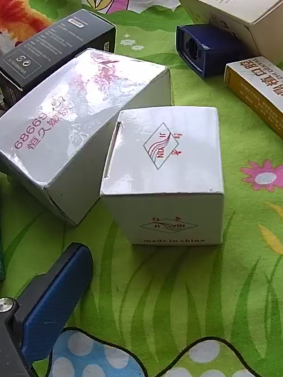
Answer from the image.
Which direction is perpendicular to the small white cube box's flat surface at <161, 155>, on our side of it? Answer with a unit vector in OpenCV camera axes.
(-0.20, -0.54, -0.82)
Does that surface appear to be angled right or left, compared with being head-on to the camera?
left
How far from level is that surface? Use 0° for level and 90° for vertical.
1°
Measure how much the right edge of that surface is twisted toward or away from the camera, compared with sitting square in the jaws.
1° toward the camera
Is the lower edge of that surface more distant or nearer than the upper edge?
nearer
